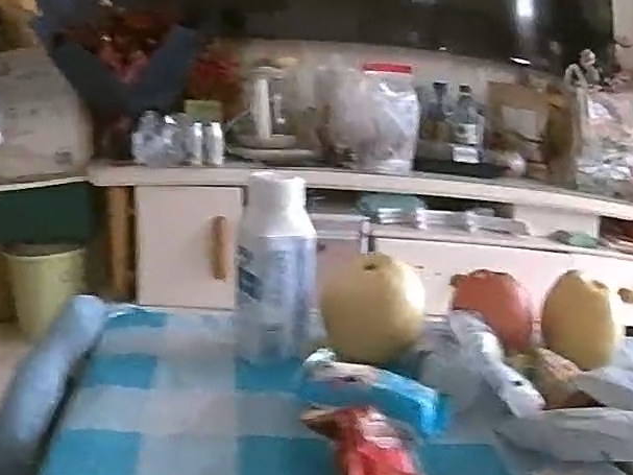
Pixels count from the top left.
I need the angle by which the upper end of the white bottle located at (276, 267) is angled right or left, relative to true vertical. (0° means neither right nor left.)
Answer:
1 degree left.
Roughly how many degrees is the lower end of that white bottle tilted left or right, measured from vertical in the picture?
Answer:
1 degree left.
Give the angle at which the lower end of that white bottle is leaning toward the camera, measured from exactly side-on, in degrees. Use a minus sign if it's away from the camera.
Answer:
-14
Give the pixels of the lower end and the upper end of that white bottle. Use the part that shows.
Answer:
(273, 363) and (275, 172)
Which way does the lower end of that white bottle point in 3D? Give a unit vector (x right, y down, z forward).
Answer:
[-0.04, 0.98, 0.19]
